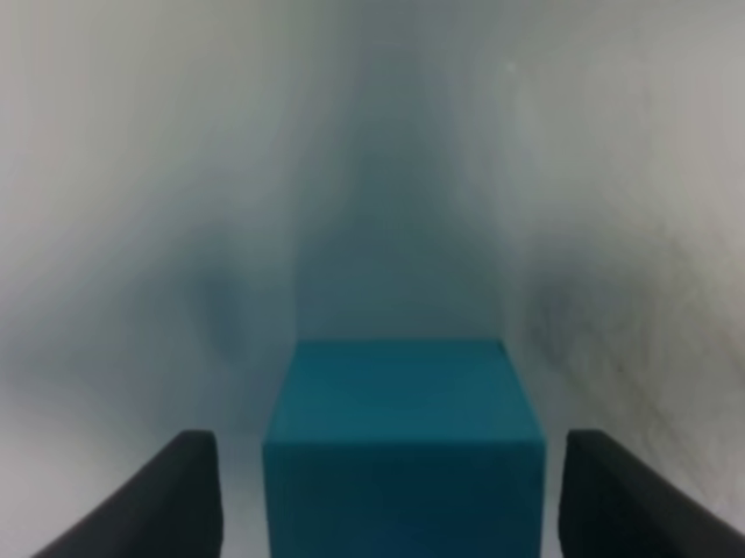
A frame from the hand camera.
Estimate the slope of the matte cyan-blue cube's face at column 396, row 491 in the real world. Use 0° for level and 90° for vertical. 2°
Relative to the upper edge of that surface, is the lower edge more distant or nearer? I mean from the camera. more distant
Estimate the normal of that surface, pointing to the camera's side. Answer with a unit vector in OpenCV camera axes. x=-0.01, y=0.24, z=-0.97
